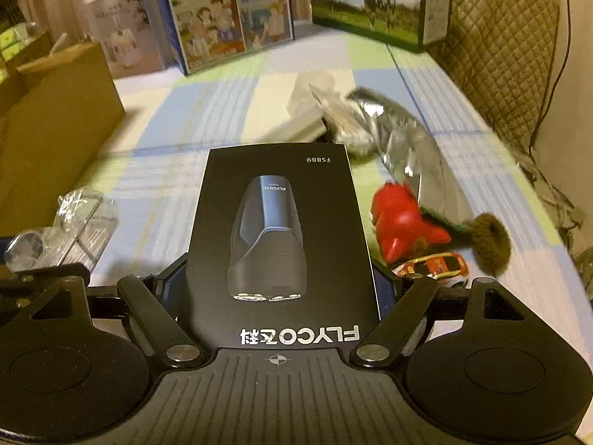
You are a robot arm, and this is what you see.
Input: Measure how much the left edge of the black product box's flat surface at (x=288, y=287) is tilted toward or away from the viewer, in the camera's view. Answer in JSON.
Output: {"direction": "away", "degrees": 1}
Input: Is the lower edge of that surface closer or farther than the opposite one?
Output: Closer
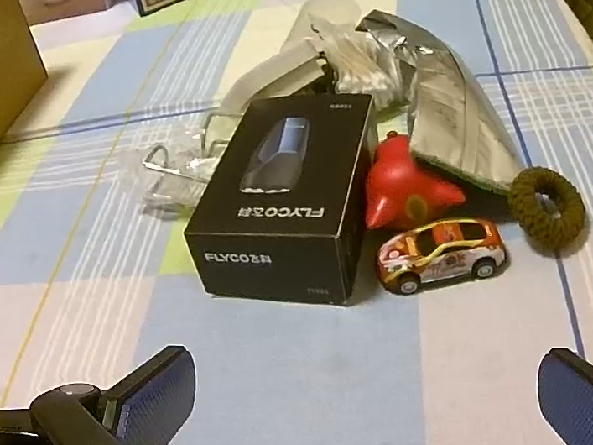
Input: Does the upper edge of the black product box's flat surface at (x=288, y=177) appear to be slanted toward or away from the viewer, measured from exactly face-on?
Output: Away
